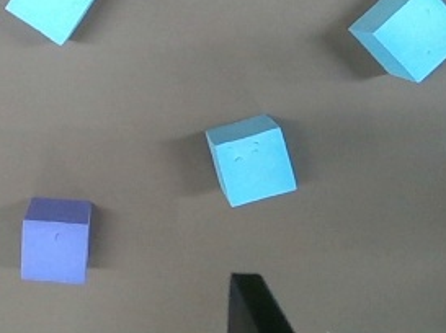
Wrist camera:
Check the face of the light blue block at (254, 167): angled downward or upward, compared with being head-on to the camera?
downward
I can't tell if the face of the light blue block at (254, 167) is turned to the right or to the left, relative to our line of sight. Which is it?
to the right
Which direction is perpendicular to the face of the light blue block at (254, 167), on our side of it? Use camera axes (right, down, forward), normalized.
(0.15, 0.27, -0.95)
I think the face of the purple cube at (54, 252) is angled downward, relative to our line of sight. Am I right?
yes
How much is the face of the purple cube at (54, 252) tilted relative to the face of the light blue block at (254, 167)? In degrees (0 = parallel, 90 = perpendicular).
1 degree
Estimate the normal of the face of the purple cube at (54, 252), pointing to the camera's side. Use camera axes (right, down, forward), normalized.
(0.15, 0.28, -0.95)
